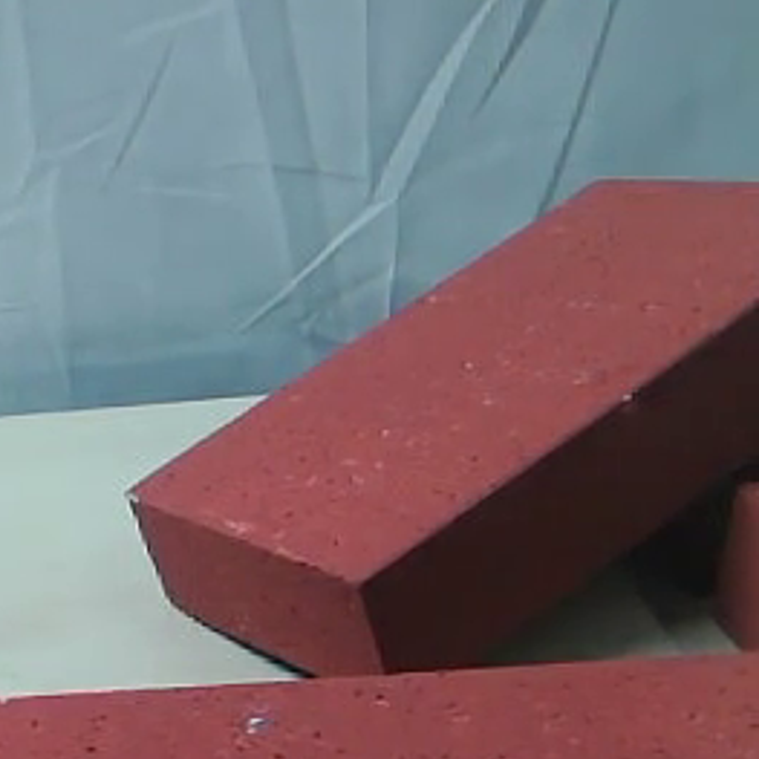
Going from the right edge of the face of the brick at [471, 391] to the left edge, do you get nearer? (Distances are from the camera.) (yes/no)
no
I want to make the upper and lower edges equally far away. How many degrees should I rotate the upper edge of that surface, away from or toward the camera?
turn it 60 degrees toward the camera
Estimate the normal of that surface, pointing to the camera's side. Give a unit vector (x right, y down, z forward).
x=-0.25, y=-0.85, z=-0.47
